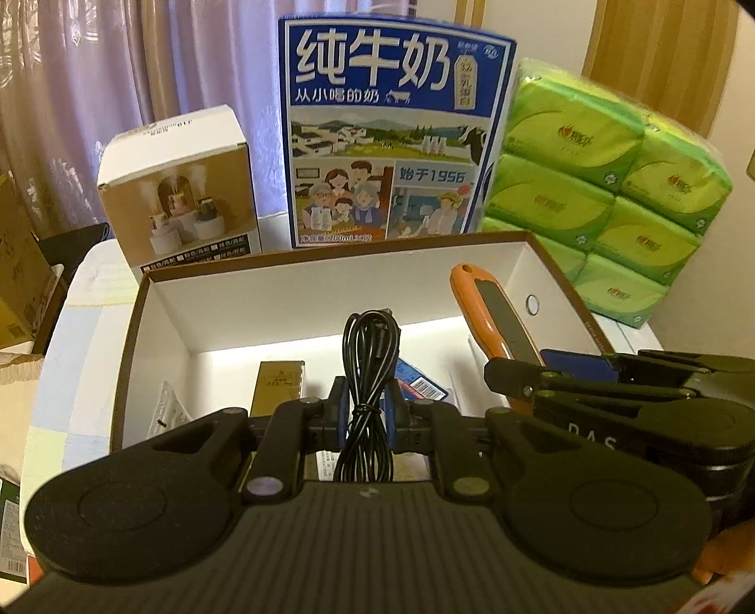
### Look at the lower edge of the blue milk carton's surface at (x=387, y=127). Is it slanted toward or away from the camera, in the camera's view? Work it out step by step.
Normal (right, down, forward): (0.09, 0.76, -0.64)
Result: away from the camera

